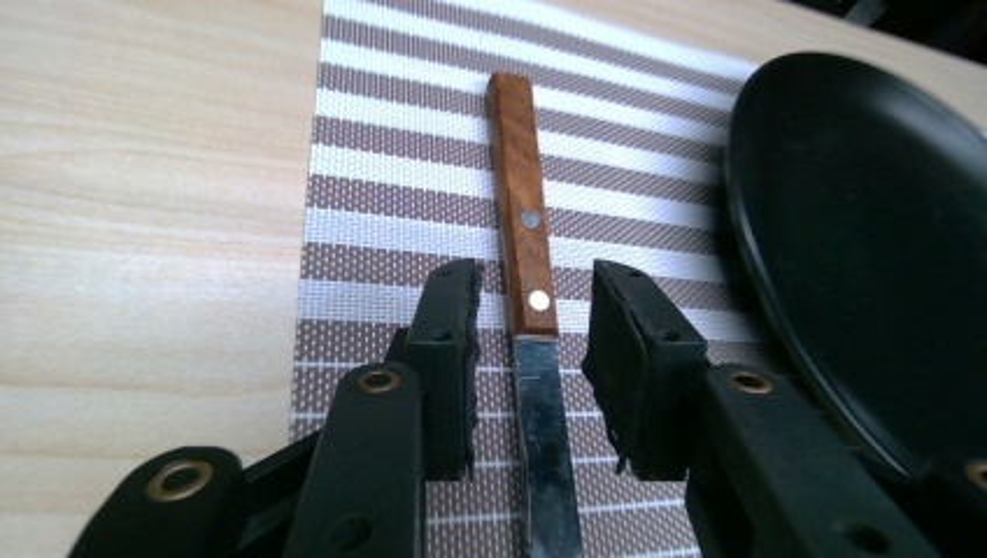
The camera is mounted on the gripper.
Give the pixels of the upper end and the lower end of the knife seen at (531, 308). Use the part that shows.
(506, 74) and (557, 556)
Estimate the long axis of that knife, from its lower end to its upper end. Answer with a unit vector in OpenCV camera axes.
(-0.07, -0.92, 0.38)
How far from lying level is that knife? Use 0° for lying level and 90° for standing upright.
1°
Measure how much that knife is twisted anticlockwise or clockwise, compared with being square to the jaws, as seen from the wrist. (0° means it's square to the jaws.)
Anticlockwise by 5°
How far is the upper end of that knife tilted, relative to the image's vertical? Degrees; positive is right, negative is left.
-6
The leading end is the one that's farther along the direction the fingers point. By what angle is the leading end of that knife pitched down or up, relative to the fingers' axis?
Up by 50°
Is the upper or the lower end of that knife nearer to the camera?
Lower
